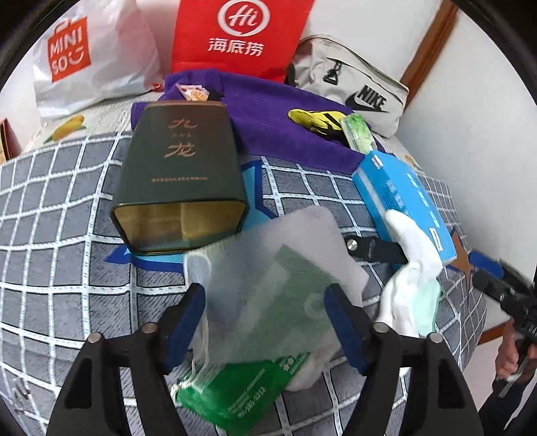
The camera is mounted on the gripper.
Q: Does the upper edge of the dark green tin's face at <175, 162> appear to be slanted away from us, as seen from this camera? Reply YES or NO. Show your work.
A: Normal (right, down, forward): x=0.30, y=-0.54, z=-0.78
Result: YES
